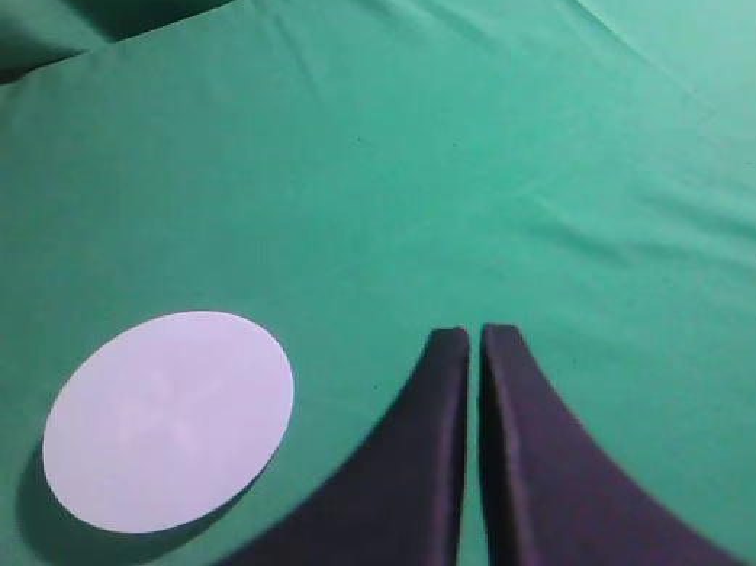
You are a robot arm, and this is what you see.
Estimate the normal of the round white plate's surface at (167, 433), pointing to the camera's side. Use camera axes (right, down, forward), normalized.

(-0.12, -0.61, -0.78)

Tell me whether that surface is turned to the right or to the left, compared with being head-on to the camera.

left

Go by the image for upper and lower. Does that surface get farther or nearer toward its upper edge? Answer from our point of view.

farther

